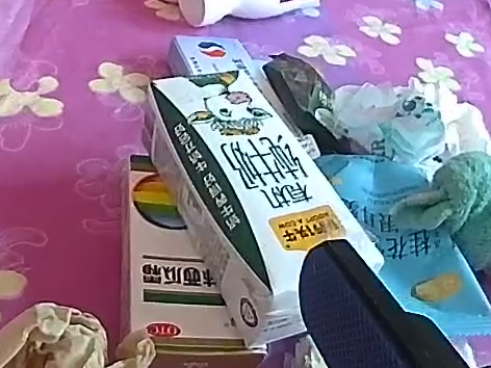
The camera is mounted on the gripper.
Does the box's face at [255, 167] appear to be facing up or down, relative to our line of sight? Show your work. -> Normal (right, down, forward): x=0.22, y=-0.71, z=-0.67
Result: up
